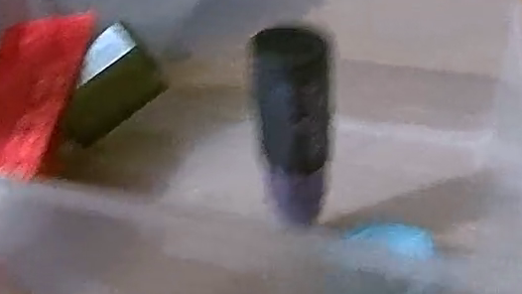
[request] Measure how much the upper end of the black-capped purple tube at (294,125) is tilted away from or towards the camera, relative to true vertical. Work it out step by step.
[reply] Ends: upper (287,25); lower (299,226)
Axis, lower to upper (right, down, forward): [-0.08, -0.79, -0.61]
Up: [-0.07, -0.78, -0.62]
Result: 1° away
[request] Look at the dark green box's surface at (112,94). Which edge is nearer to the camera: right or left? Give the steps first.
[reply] Normal (right, down, forward): [0.56, 0.51, -0.66]
Result: left
